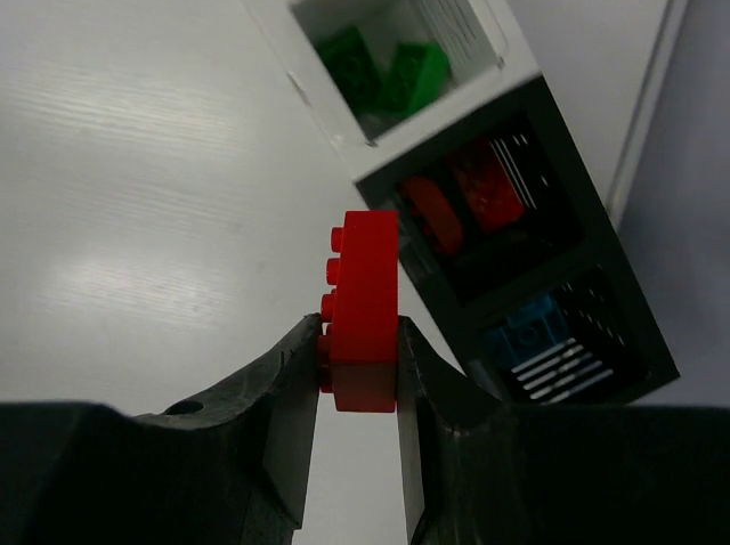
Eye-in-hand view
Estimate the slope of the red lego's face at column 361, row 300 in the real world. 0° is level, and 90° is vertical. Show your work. Normal (right, down, forward): x=-0.01, y=-0.60, z=-0.80
Up: x=0.01, y=0.23, z=-0.97
Result: 50°
